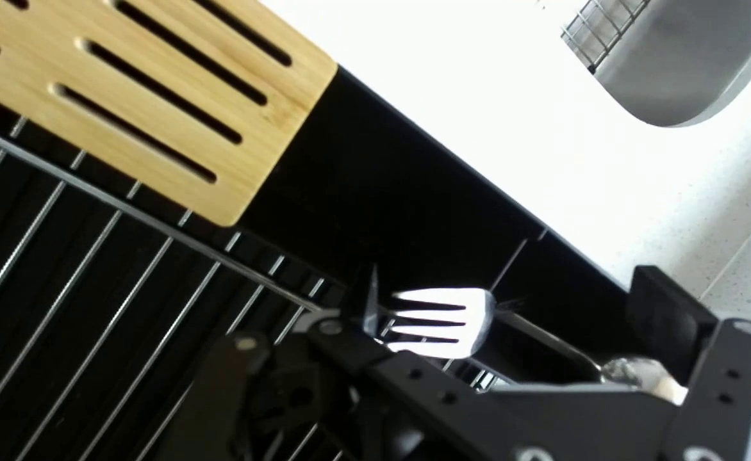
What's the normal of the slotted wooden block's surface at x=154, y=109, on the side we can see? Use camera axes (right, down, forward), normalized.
x=0.21, y=0.22, z=-0.95
